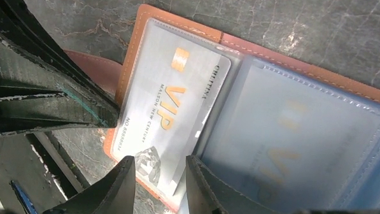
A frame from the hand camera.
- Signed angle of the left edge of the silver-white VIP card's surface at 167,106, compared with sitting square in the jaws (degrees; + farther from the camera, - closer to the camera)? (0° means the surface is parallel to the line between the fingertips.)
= 39
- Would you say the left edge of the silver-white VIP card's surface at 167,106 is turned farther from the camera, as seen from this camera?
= Yes.
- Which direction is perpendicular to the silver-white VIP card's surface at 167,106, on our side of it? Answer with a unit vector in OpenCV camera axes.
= (-0.56, 0.03, -0.83)
